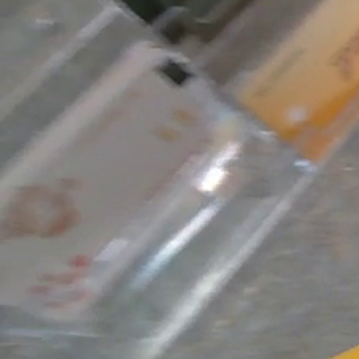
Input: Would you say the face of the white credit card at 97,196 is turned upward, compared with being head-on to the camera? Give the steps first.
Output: Normal (right, down, forward): [0.50, 0.49, -0.72]
Result: nope
